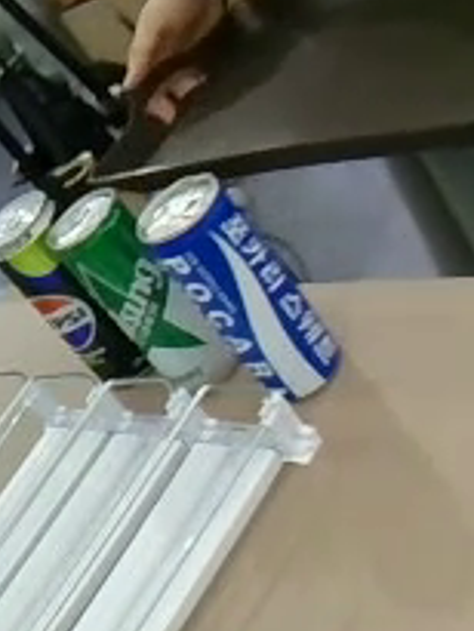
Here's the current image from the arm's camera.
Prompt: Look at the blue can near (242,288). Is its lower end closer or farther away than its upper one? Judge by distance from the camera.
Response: Farther away

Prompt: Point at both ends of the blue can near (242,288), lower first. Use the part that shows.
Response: (322,386) and (159,194)

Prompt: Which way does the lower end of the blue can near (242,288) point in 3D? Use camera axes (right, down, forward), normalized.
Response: x=0.57, y=0.66, z=0.49

